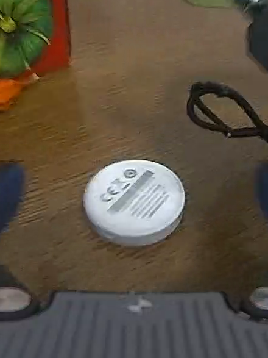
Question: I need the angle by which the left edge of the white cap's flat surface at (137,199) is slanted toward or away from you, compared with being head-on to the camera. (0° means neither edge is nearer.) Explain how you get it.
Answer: Normal (right, down, forward): [-0.02, -0.62, -0.78]
Result: 1 degree away from me

